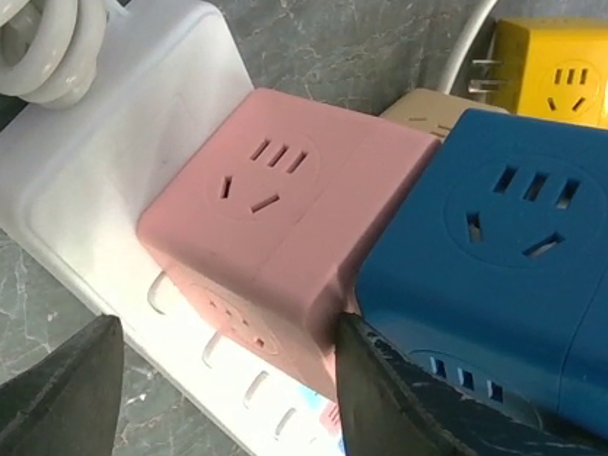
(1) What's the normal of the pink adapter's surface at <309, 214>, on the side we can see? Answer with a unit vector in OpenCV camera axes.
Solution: x=-0.24, y=-0.57, z=-0.78
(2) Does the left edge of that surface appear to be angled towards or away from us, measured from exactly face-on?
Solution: Away from us.
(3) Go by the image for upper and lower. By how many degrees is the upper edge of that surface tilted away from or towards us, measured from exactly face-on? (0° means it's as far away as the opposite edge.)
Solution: 37° away from us.
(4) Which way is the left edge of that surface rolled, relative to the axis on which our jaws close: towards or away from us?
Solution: Away from us.
